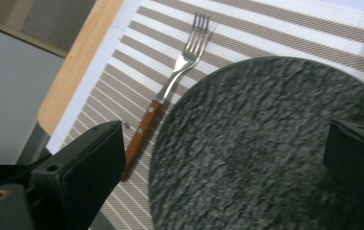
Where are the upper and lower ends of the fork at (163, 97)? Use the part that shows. (211, 18) and (115, 177)
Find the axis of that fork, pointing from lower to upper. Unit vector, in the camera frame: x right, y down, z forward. (0.51, -0.86, 0.02)
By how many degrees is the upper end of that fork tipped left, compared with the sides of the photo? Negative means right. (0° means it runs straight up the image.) -31
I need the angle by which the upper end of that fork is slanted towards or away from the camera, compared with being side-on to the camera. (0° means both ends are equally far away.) Away by 3°.
